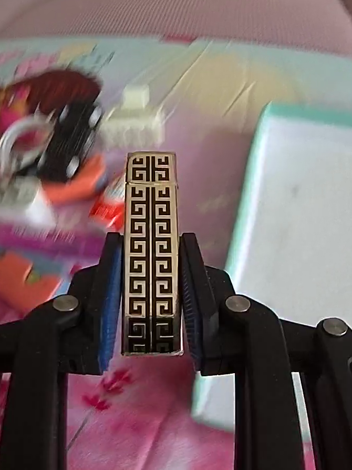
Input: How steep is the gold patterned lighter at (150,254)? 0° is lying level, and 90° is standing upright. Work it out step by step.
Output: Ends: lower (150,355); upper (151,151)
Axis, upper to lower (right, down, forward): [0.03, 0.96, -0.29]
Up: [-0.08, -0.50, -0.86]
Result: 14 degrees
